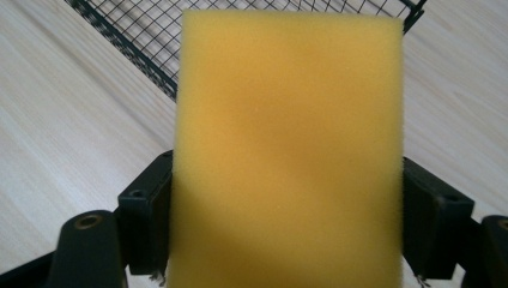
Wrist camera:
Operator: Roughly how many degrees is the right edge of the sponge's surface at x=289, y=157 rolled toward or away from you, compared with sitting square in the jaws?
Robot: toward by 1 deg
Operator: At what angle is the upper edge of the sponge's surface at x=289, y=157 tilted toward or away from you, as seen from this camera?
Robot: toward by 4 deg
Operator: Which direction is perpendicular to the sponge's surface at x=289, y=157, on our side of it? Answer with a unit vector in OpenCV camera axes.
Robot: (0.00, 0.01, -1.00)
